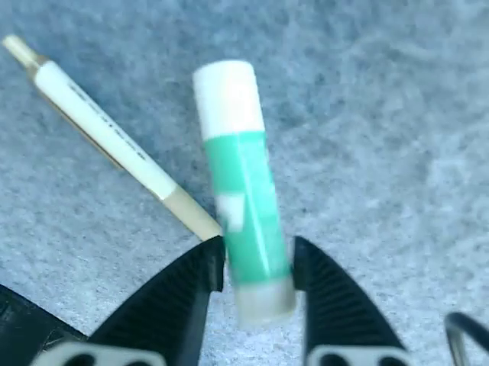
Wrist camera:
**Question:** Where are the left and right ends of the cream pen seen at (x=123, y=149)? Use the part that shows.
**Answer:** (x=6, y=36) and (x=216, y=237)

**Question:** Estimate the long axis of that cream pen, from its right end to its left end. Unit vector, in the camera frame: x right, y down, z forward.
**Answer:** x=-0.60, y=-0.68, z=-0.42

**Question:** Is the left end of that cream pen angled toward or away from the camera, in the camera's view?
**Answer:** toward the camera

